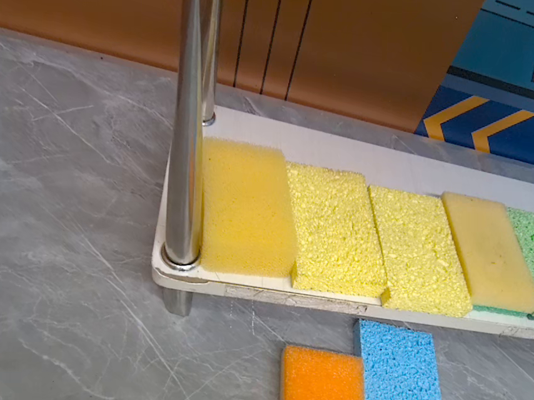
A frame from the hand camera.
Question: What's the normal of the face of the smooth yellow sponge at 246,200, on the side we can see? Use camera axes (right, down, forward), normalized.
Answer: (0.24, -0.71, -0.67)

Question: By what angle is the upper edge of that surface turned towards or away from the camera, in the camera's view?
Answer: Away by 46 degrees

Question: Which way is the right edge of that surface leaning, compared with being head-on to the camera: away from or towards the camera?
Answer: Away

